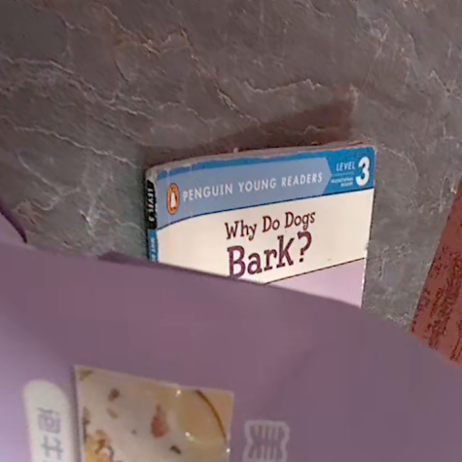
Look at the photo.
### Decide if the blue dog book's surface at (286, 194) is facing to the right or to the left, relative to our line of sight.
right

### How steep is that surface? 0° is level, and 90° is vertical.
10 deg

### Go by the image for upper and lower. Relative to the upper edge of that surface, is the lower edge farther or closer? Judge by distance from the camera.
farther

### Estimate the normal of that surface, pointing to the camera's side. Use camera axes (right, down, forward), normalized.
(0.58, 0.26, -0.77)

